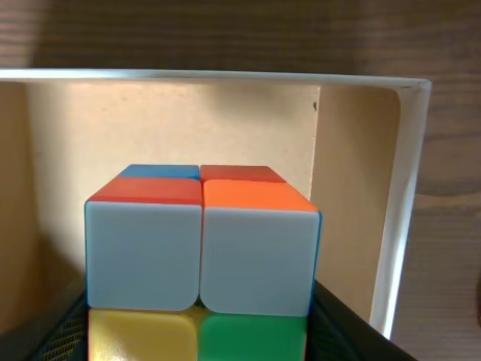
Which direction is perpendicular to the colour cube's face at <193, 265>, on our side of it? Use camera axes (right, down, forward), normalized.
(0.12, 0.21, -0.97)
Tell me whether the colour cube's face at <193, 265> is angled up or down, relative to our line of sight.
down
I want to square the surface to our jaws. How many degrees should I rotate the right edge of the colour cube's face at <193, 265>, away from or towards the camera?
0°
